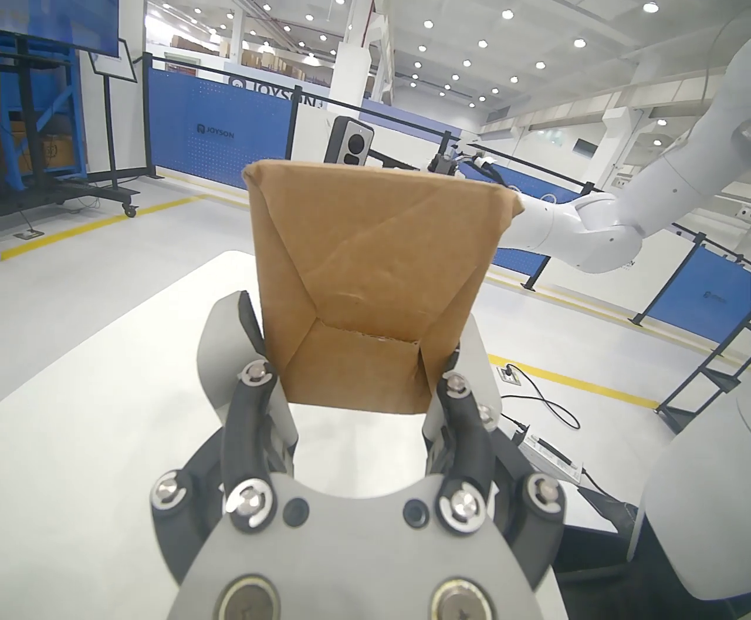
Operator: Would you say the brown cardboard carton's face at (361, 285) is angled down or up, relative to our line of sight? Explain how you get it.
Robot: Normal (right, down, forward): [0.03, 0.47, -0.88]
Result: Down.
